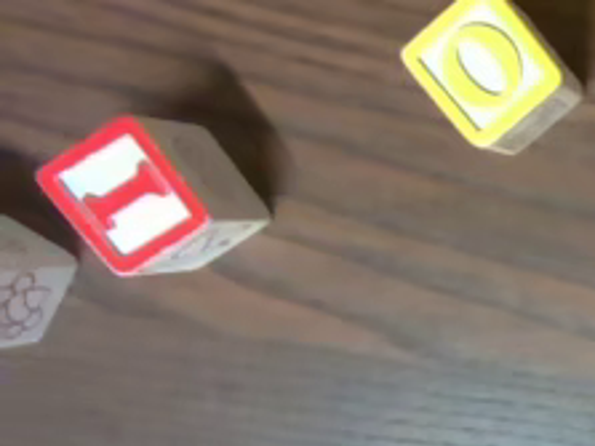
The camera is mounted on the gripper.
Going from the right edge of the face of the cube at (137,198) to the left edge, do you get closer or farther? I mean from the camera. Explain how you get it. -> Normal (right, down, forward): [-0.40, 0.08, -0.91]
Result: farther
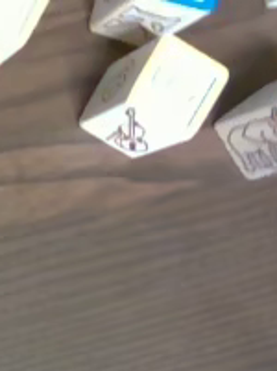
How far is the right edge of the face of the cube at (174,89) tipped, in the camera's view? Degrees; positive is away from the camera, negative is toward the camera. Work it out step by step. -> Normal (right, down, forward): [0.57, -0.12, -0.81]
Result: 37
